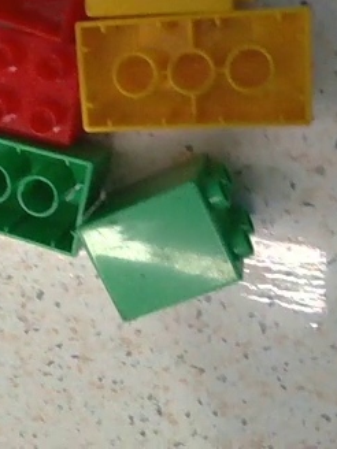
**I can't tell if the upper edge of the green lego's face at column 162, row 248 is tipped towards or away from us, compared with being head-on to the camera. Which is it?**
towards

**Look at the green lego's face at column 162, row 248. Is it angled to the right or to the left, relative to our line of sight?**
left

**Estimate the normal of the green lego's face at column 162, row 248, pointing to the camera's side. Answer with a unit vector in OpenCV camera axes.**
x=-0.16, y=0.37, z=-0.92

